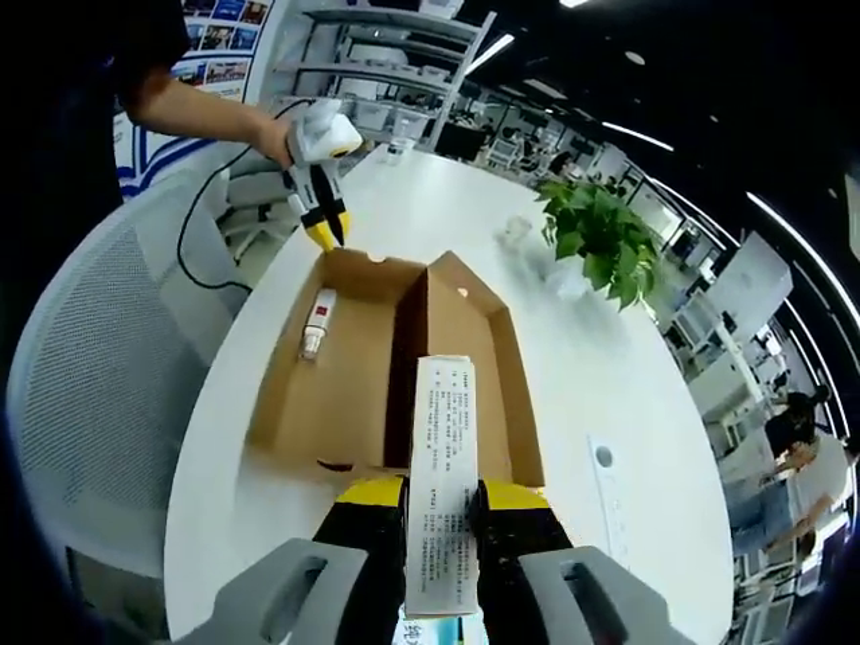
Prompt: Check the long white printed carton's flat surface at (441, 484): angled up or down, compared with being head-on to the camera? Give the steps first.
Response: Normal (right, down, forward): (0.10, -0.65, -0.75)
Result: Up.

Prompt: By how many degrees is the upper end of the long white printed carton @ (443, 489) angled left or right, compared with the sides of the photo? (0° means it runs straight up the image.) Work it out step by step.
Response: Ends: upper (445, 356); lower (441, 618)
Result: 1 degree right.

